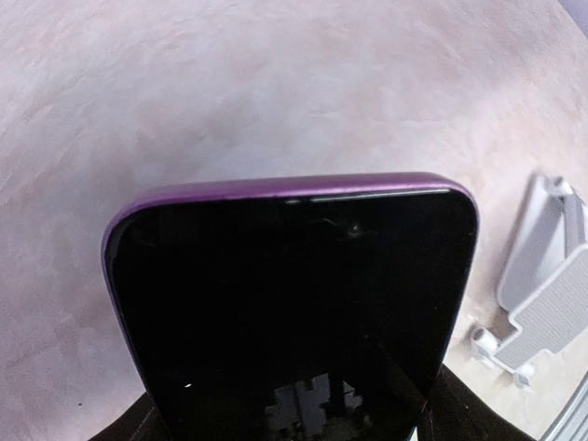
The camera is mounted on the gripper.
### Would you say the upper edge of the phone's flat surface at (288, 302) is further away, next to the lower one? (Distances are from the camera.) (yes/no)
No.

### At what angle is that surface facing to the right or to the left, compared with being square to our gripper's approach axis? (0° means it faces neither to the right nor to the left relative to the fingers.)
To the right by 8°.

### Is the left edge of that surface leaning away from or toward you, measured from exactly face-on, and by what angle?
Toward me by 7°.

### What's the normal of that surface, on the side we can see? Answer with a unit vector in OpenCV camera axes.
[0.12, 0.35, -0.93]

